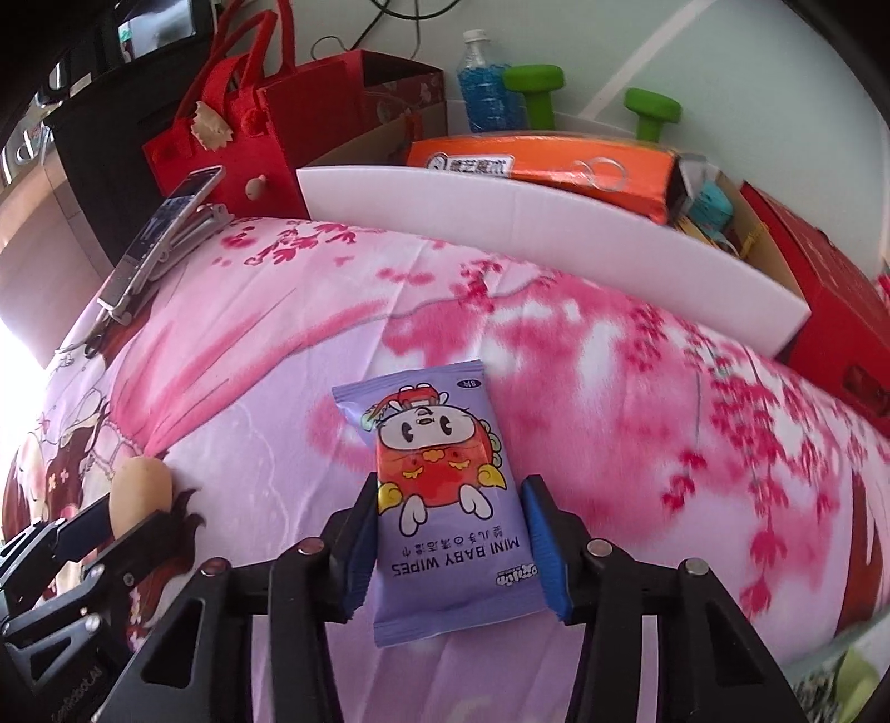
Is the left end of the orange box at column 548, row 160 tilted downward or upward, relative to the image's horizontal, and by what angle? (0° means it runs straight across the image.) 8 degrees upward
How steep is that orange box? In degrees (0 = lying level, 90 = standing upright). 12 degrees
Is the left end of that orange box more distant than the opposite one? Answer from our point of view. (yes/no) Yes
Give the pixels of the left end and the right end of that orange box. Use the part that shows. column 406, row 155 and column 687, row 193
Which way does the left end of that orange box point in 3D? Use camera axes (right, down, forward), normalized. [-0.67, -0.42, 0.61]
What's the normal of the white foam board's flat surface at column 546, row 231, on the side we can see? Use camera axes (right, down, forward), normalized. [-0.40, 0.57, -0.71]
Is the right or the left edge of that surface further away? The left edge
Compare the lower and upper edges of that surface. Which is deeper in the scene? The lower edge
